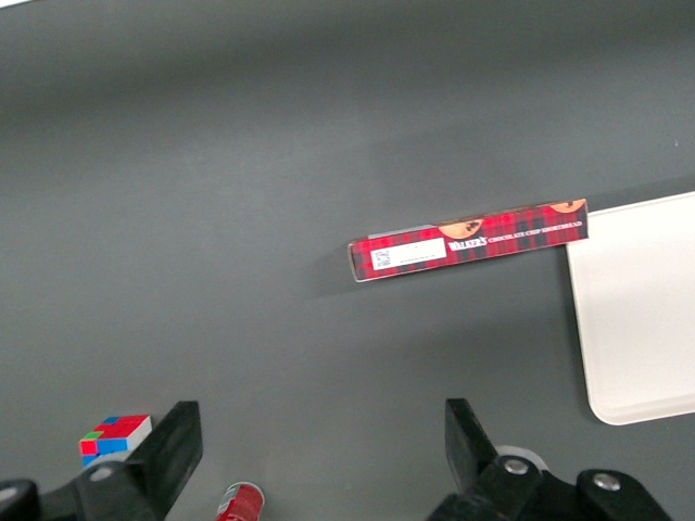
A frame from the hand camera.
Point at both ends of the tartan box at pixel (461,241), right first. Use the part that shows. (588,218) and (350,262)
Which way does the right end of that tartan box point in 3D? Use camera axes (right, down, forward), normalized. x=0.98, y=-0.18, z=-0.04
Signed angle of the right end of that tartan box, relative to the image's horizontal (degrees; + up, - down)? 11
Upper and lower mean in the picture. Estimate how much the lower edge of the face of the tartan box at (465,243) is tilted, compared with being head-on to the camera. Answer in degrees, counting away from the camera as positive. 4
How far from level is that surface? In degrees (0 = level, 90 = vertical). 1°
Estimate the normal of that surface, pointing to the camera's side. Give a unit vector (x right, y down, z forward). x=-0.02, y=0.11, z=-0.99
